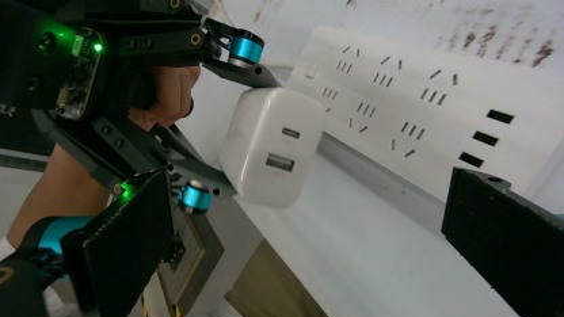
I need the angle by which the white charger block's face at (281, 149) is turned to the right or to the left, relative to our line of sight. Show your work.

Normal (right, down, forward): x=0.33, y=0.26, z=-0.91
Result: To the right by 20°

